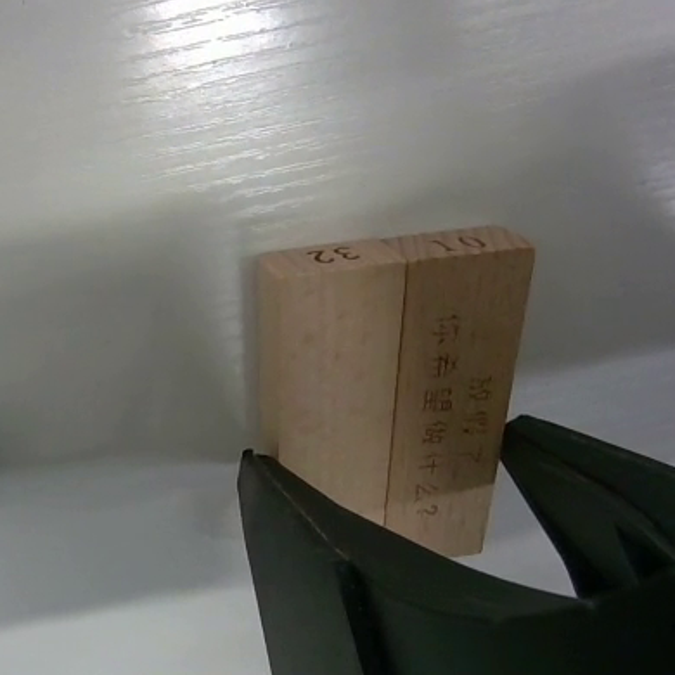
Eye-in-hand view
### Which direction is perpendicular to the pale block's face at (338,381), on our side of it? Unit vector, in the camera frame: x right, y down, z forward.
x=0.34, y=0.40, z=-0.85

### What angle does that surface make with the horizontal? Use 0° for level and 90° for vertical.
1°

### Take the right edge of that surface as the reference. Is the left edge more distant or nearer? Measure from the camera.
nearer

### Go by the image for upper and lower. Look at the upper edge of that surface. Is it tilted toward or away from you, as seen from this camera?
toward me

